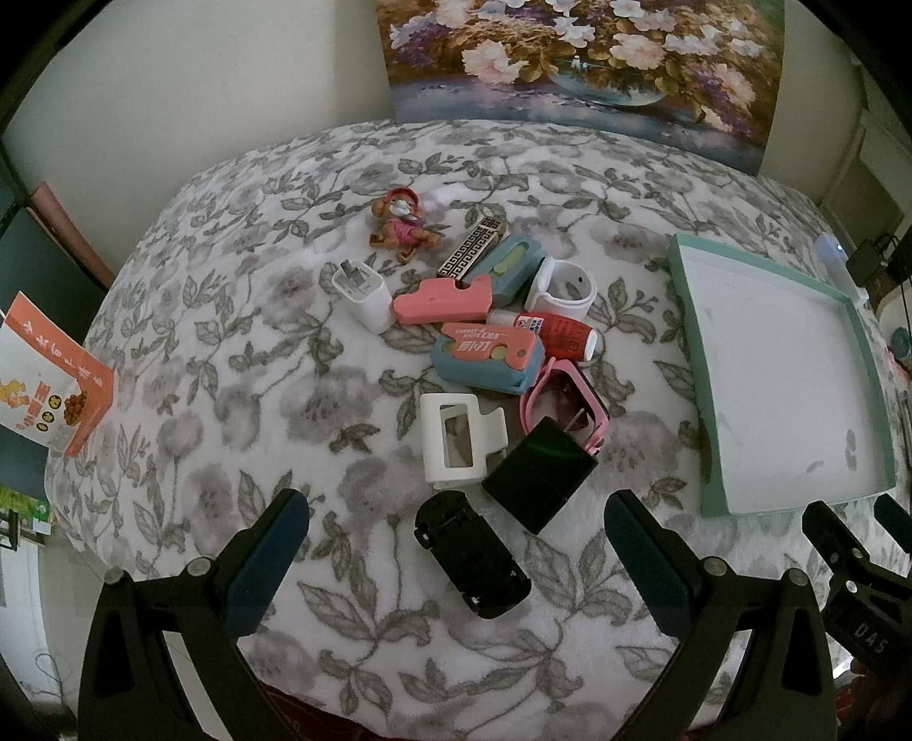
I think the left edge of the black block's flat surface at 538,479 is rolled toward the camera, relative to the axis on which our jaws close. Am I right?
no

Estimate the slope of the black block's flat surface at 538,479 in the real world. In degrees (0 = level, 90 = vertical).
11 degrees

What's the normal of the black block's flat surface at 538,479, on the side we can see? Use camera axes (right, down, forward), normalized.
x=-0.19, y=-0.29, z=-0.94

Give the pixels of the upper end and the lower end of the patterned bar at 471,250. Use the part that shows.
498,219 and 444,281

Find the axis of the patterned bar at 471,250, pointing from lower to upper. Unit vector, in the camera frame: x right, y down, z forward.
x=0.53, y=-0.78, z=0.35

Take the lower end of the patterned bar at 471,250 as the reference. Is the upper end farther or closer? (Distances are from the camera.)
farther

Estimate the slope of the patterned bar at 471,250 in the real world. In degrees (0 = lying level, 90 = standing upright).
1 degree

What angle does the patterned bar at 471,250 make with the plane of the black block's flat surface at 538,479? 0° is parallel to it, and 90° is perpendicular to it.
12 degrees

